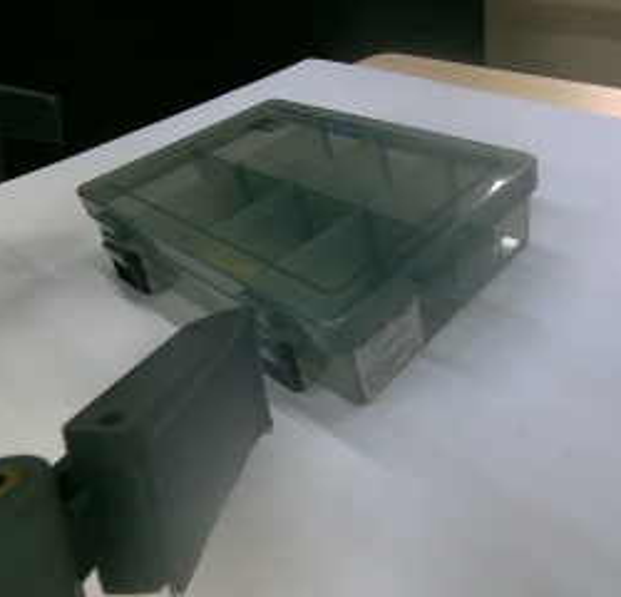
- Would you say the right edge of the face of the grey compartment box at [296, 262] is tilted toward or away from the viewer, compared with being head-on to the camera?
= toward
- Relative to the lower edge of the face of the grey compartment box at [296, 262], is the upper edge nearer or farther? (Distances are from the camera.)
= farther
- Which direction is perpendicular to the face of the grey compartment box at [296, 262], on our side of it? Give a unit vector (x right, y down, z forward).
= (-0.24, -0.78, -0.58)
